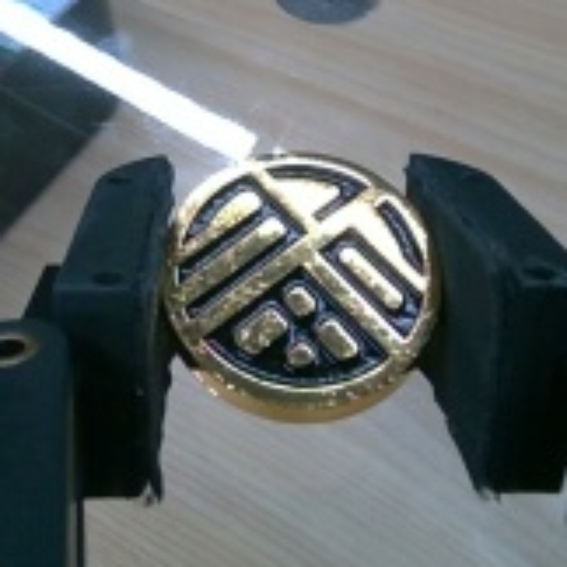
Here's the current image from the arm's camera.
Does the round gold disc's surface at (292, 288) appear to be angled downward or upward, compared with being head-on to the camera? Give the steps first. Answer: Normal (right, down, forward): [0.02, -0.41, -0.91]
Result: Up
